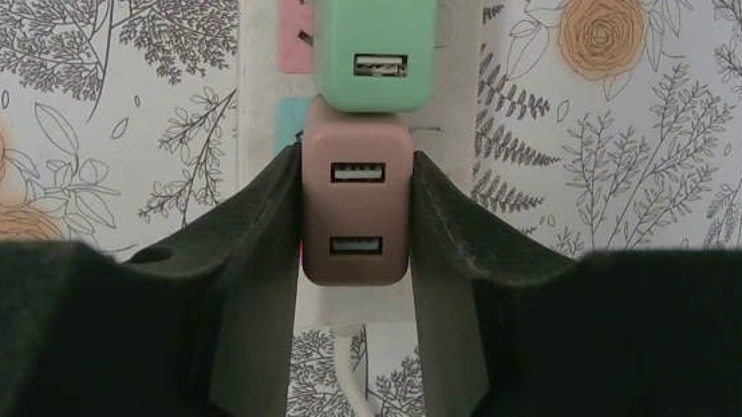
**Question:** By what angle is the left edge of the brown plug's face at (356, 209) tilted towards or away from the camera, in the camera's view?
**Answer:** 6 degrees towards.

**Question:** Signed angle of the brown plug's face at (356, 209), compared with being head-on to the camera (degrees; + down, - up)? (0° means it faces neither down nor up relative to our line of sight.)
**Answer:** 22

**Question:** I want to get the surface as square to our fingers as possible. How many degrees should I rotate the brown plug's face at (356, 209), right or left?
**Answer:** Turn it 8 degrees left.

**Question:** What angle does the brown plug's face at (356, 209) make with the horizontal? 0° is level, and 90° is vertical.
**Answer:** 5 degrees.

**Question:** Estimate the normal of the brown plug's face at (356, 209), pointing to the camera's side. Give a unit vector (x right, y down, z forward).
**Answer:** x=0.12, y=0.37, z=-0.92

